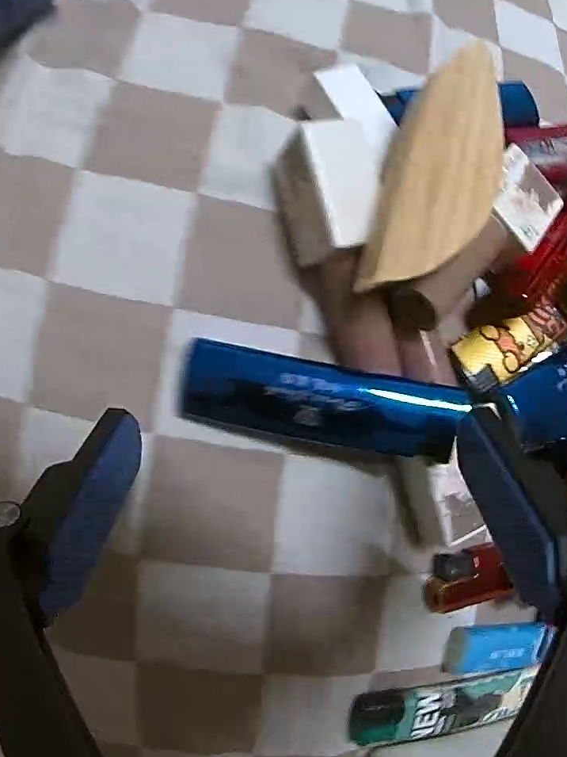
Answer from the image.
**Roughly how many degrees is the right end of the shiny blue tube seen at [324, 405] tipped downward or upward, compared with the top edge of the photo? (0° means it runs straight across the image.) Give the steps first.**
Ends: right [466, 430]; left [183, 374]
Result: down by 11°

